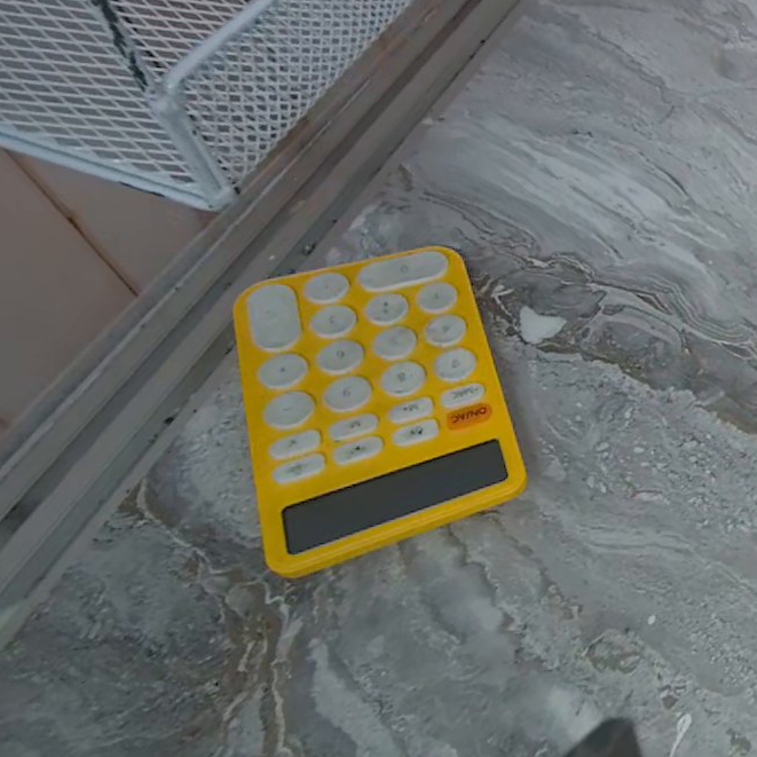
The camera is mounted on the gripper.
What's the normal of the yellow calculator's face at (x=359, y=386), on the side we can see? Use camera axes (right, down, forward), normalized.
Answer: (-0.26, -0.54, -0.80)
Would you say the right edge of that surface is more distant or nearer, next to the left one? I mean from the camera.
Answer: nearer
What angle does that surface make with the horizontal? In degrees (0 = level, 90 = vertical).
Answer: 3 degrees
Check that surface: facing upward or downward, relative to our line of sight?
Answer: up
